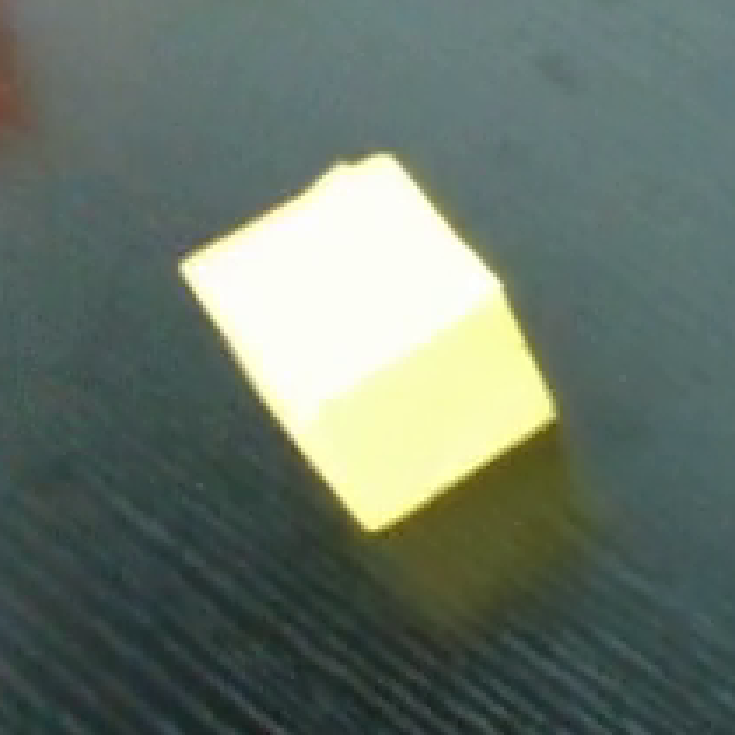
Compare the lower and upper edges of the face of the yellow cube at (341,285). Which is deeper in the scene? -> the upper edge
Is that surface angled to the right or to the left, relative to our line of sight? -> left
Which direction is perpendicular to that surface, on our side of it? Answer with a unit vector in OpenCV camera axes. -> x=-0.27, y=-0.55, z=-0.79
